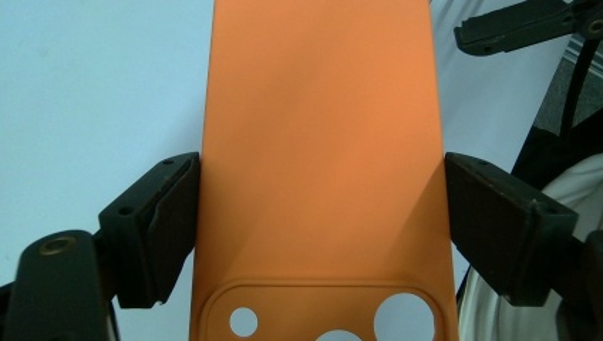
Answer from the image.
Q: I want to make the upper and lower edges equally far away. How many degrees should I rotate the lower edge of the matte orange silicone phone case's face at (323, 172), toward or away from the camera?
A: Turn it 8 degrees away from the camera.
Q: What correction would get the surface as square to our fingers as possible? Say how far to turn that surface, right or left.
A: 0 degrees.
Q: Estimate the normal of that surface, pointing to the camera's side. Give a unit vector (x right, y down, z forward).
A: x=0.00, y=-0.15, z=-0.99
